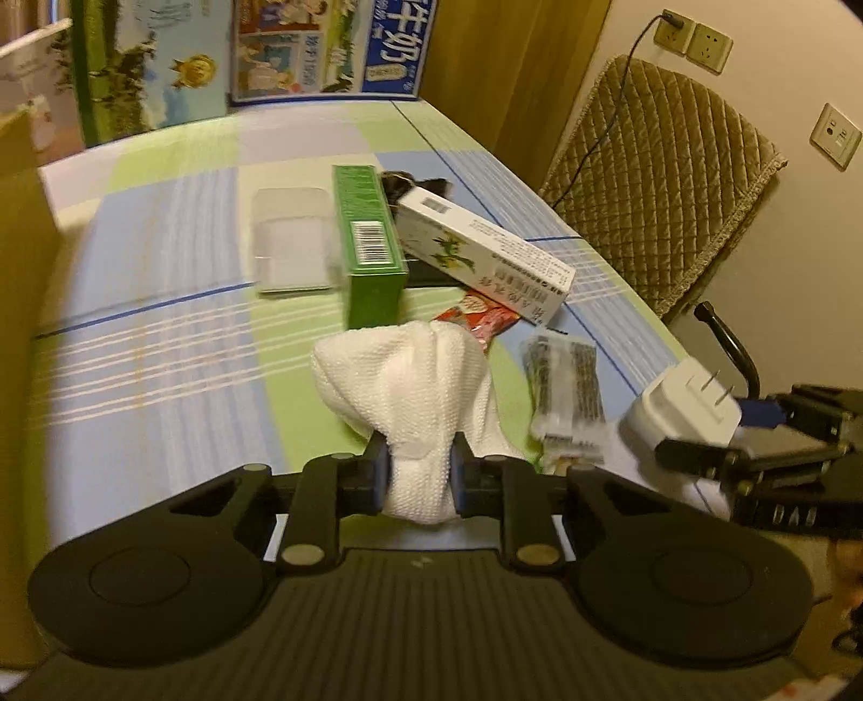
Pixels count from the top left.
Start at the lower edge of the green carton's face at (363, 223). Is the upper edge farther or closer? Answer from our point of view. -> Farther.
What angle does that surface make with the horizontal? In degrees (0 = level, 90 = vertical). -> 2 degrees.
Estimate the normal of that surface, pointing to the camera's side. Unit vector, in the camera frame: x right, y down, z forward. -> (0.20, -0.58, -0.79)
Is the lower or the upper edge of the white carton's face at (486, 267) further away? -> Lower.
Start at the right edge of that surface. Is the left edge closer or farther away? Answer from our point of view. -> Farther away.
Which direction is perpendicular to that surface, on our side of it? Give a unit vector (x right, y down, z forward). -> (-0.45, 0.66, -0.60)
